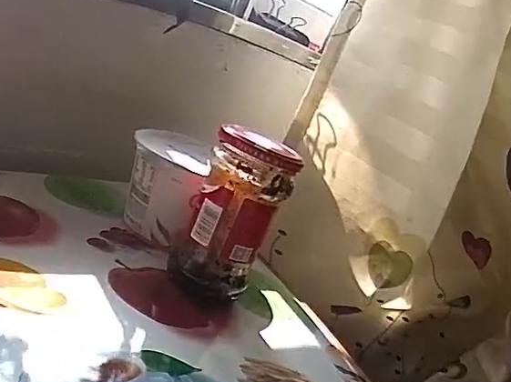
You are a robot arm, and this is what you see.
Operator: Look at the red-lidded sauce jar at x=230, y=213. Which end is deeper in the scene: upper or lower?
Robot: lower
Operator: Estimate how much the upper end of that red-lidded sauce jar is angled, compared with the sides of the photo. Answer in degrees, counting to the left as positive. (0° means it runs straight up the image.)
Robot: -25
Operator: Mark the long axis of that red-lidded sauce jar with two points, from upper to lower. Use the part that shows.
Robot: x=265, y=135 and x=194, y=292
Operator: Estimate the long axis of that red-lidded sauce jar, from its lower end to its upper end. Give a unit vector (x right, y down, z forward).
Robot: (0.42, -0.87, -0.26)
